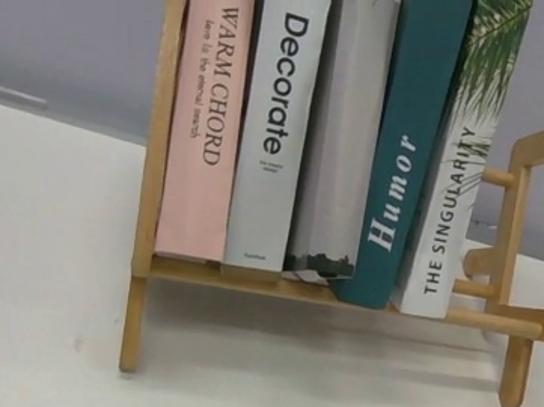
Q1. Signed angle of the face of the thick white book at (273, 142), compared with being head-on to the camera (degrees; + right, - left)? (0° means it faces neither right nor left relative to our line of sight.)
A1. 3

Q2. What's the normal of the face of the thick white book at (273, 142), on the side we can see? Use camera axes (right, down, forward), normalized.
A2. [0.05, 0.20, -0.98]

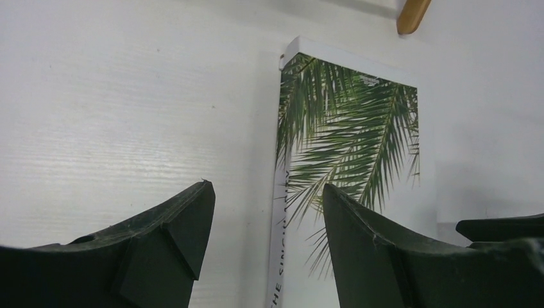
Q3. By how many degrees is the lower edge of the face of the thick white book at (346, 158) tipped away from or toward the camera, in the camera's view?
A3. 10 degrees toward the camera

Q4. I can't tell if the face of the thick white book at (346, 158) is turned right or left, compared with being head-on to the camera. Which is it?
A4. right

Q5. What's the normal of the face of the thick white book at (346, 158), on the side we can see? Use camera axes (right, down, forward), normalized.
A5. [0.35, -0.15, -0.92]

